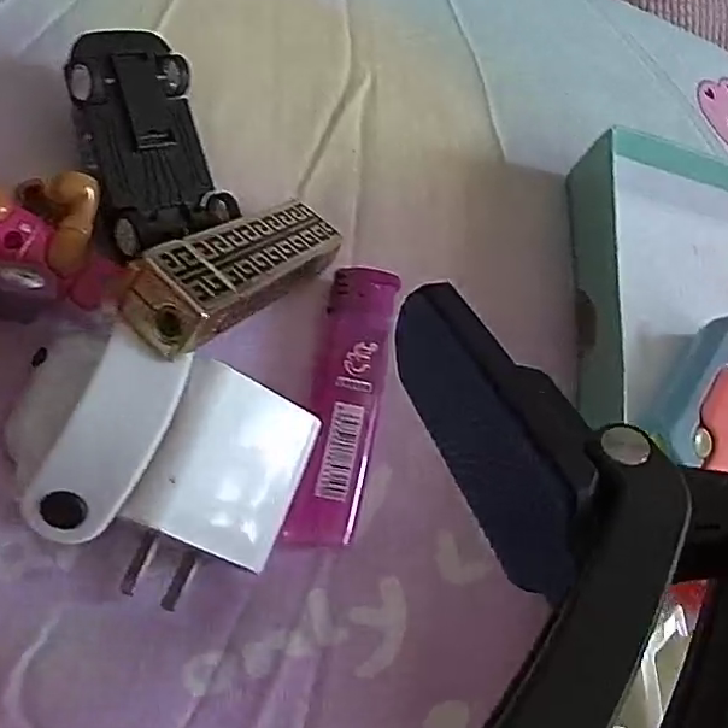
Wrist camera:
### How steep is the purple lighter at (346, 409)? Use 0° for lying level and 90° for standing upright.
3 degrees.

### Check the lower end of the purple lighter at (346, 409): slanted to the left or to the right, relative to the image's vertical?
Left.

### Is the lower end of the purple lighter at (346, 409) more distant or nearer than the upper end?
Nearer.

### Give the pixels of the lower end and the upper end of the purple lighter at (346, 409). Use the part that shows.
(322, 550) and (363, 267)

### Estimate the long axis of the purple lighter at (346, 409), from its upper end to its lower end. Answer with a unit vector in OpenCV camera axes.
[-0.09, 0.95, -0.29]

